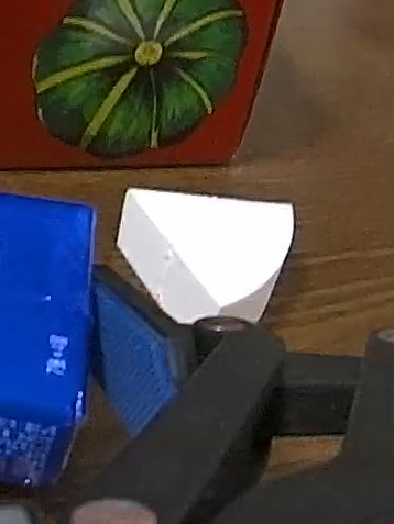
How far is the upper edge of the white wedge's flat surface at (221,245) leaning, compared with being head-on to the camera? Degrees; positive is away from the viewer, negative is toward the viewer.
47
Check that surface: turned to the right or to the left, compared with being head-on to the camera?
Right
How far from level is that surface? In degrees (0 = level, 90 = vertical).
1°
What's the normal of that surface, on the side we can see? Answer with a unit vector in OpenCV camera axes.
[0.20, -0.70, -0.68]
